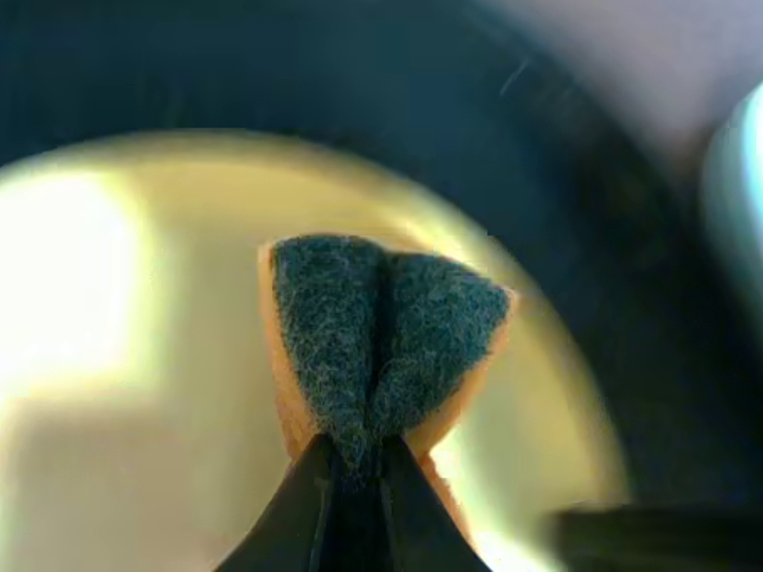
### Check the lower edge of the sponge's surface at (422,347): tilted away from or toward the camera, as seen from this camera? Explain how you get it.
Normal (right, down, forward): (0.19, -0.54, -0.82)
Result: toward

